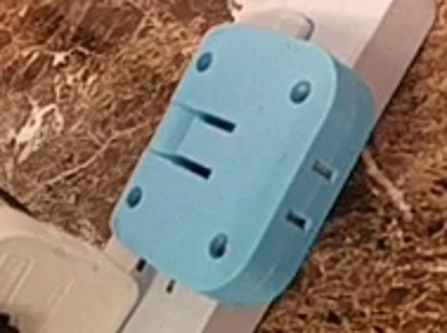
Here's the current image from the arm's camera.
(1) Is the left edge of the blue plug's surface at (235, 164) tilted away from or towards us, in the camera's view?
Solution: Away from us.
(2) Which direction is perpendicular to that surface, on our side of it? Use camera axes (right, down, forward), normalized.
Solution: (-0.65, -0.35, -0.67)
